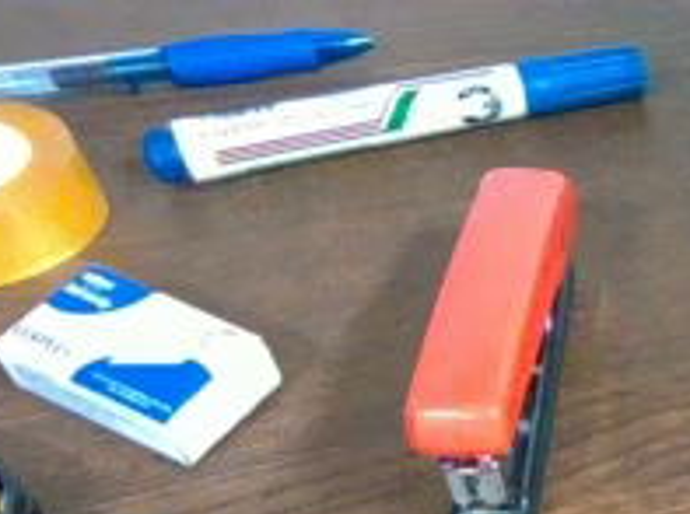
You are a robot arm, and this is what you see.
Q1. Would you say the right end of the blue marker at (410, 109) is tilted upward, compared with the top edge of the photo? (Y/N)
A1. Y

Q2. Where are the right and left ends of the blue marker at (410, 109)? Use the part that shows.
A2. (647, 67) and (146, 157)

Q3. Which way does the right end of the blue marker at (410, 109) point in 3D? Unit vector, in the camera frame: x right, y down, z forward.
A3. [0.96, -0.28, 0.02]

